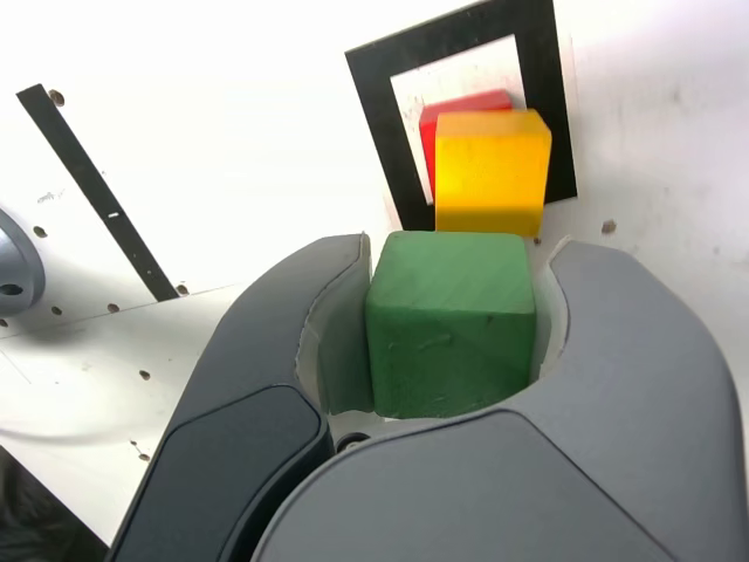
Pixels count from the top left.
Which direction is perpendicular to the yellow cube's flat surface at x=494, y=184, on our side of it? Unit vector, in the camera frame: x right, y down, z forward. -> x=-0.13, y=0.47, z=-0.88
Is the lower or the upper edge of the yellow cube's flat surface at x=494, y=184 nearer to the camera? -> upper
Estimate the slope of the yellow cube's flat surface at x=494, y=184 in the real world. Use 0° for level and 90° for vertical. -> 4°
